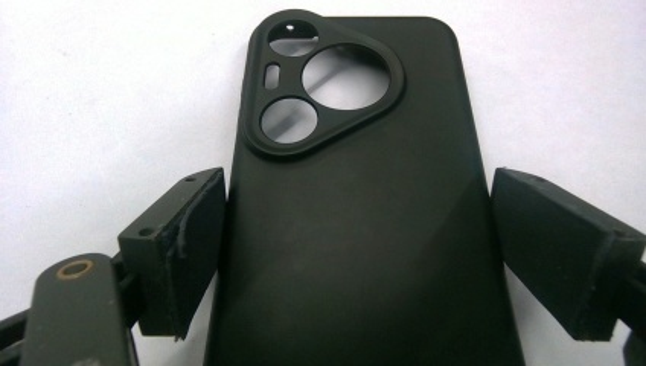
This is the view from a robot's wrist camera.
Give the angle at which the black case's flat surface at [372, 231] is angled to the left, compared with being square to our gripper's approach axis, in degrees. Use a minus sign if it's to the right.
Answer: 0
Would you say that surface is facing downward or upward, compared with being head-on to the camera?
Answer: Up
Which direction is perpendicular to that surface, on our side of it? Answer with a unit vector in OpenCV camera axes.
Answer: x=-0.01, y=-0.37, z=-0.93
